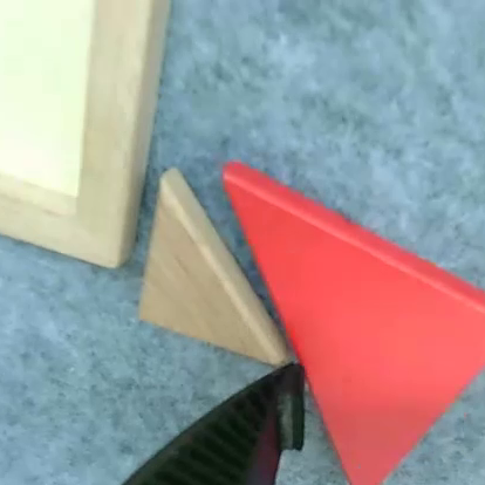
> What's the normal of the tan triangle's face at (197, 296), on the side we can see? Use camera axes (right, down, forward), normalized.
(-0.27, 0.43, -0.86)
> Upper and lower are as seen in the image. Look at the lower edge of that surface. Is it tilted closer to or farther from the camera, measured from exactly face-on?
Farther from the camera
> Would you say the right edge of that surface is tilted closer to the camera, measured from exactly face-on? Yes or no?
Yes
